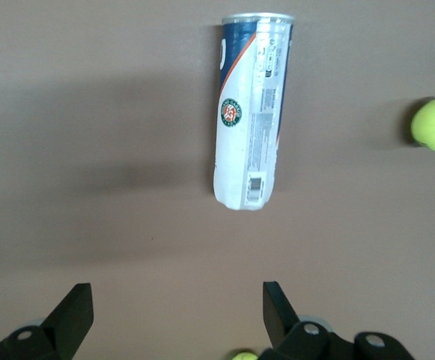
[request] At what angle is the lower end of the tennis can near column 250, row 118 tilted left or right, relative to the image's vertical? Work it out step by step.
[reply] Ends: lower column 242, row 210; upper column 259, row 12
Result: 5° left
